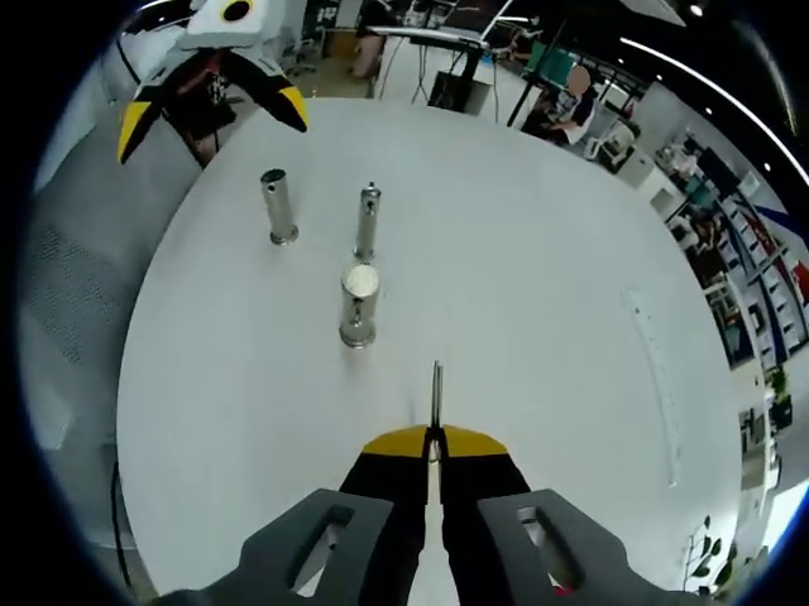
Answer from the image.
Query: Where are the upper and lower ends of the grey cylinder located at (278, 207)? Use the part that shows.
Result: (272, 169) and (286, 244)
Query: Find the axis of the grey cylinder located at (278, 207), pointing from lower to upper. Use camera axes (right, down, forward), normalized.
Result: x=0.17, y=-0.50, z=-0.85
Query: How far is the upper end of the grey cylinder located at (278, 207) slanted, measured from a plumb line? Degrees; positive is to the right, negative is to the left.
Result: 0
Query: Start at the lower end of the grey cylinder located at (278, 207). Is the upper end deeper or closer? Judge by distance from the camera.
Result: Closer.
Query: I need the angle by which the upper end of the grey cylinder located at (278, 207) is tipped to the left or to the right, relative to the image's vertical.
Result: 11 degrees left.
